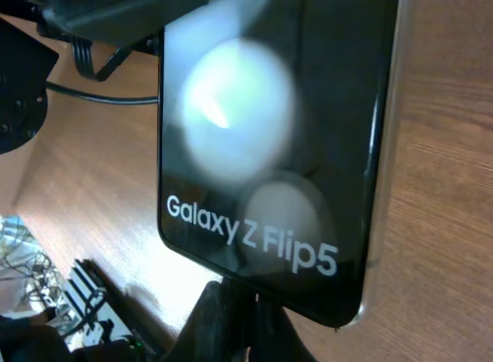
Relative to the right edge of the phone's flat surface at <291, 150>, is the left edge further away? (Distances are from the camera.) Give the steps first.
Normal (right, down, forward): x=-0.61, y=0.10, z=-0.79
Result: Yes

